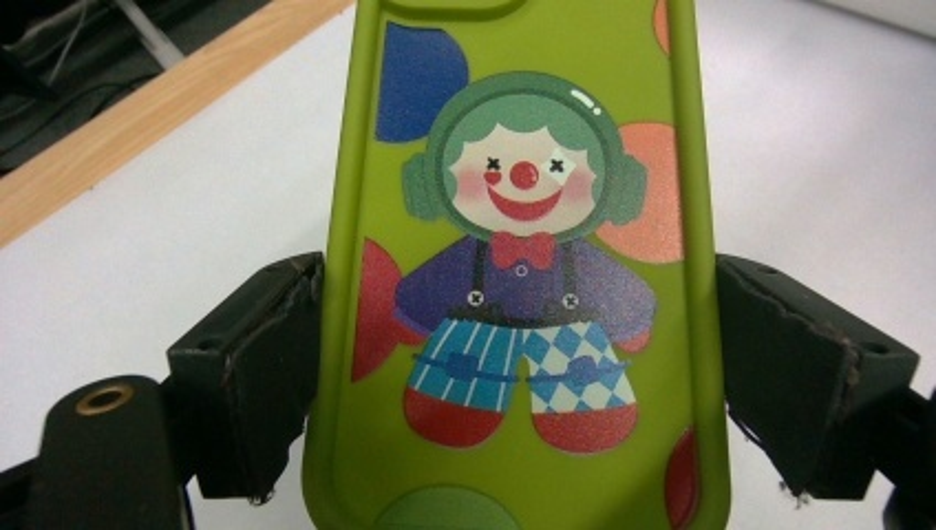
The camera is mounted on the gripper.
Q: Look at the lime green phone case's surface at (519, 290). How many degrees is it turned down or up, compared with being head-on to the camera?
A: Up by 10 deg
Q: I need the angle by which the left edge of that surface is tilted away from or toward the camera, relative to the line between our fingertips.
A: Away by 2 deg
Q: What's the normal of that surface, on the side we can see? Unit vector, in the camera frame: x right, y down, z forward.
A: [-0.03, -0.23, -0.97]
